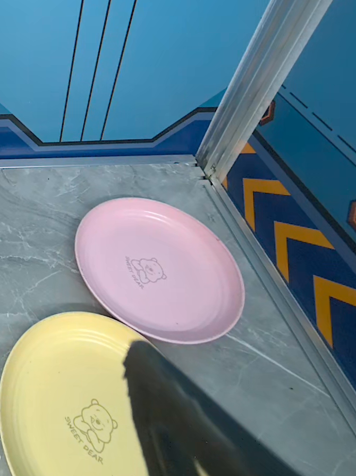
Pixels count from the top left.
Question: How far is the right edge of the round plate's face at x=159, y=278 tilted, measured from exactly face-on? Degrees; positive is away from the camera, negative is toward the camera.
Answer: 20

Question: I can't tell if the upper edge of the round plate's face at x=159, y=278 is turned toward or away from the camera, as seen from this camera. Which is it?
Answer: away

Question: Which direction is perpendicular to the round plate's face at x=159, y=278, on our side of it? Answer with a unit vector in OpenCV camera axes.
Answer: x=0.32, y=-0.55, z=-0.77

